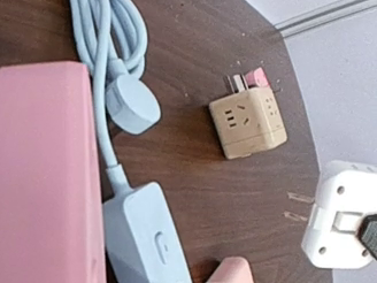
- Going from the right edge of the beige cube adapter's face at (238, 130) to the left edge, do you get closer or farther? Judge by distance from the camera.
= farther
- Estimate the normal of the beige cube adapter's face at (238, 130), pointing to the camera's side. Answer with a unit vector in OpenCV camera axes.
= [-0.46, 0.15, -0.87]
